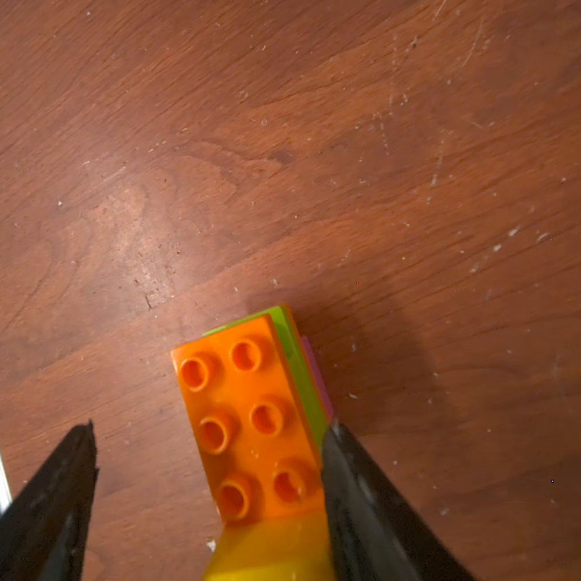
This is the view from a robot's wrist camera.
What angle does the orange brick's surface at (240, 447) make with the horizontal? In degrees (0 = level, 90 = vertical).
8 degrees

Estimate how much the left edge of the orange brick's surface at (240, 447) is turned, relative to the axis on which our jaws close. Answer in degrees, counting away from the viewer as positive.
19

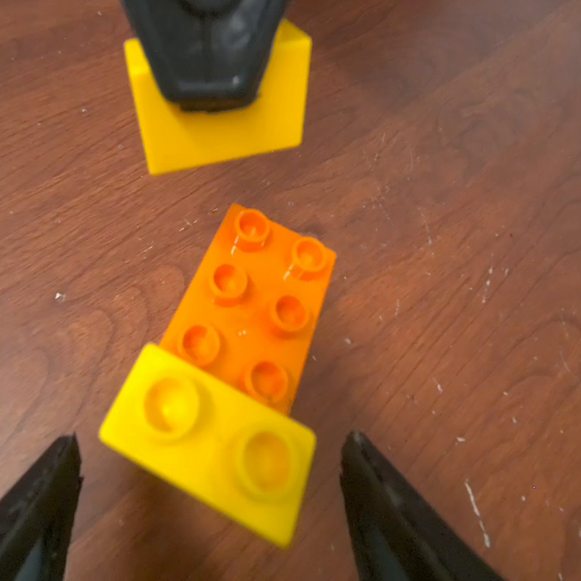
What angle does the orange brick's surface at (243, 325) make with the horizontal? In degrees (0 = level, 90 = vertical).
3 degrees

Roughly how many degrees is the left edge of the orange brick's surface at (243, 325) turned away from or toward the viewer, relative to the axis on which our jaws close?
toward the viewer by 6 degrees

